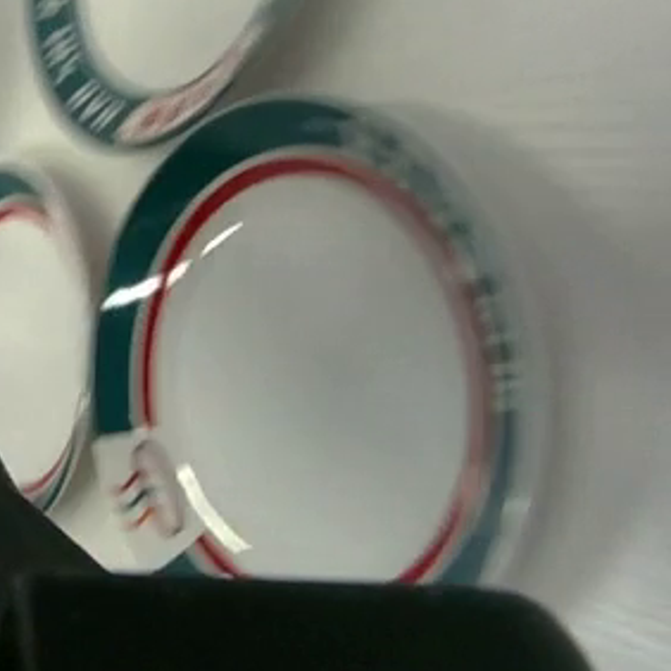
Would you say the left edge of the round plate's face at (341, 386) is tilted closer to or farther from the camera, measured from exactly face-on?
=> farther
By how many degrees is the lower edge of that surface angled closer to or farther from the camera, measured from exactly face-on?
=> farther by 4 degrees
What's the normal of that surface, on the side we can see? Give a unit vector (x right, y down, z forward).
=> [-0.70, 0.02, -0.71]
